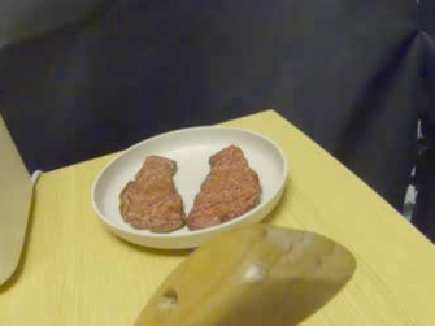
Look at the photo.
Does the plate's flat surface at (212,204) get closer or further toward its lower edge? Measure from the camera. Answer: closer
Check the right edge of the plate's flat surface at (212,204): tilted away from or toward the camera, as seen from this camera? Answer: toward the camera
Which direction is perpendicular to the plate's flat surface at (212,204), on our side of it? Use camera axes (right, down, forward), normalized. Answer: x=-0.21, y=-0.82, z=-0.53
